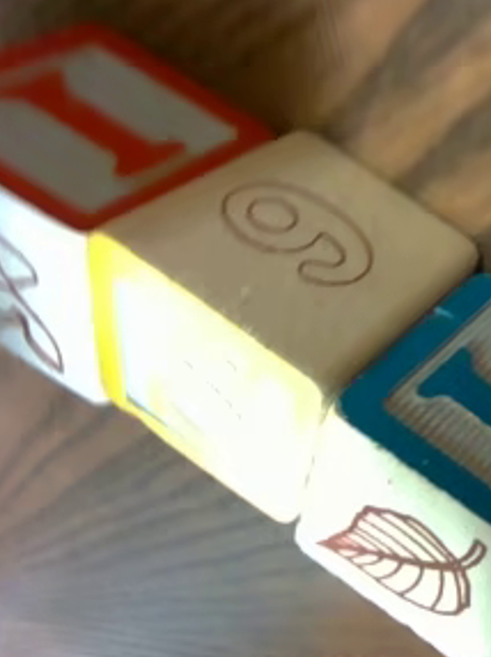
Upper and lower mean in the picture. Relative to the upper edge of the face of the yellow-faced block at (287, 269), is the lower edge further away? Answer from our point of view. no
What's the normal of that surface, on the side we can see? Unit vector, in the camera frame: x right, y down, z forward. (0.03, -0.58, -0.81)
